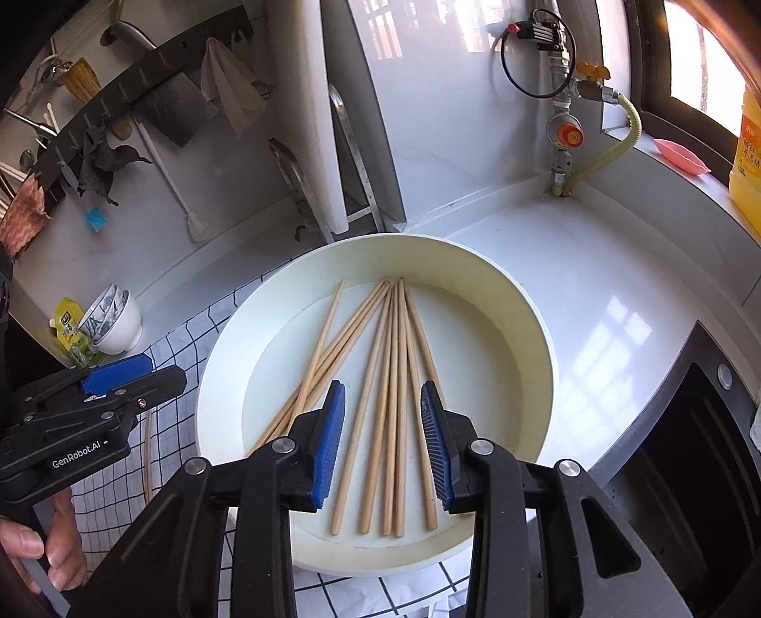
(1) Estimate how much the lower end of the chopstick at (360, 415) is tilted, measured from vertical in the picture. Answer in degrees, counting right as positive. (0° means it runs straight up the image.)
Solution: -13
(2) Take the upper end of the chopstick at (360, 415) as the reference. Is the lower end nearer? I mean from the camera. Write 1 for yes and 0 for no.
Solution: 1
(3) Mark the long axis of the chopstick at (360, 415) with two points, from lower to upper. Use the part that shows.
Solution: (332, 534) and (389, 295)
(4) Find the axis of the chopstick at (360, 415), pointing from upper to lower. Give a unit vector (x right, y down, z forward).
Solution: [-0.20, 0.79, -0.58]
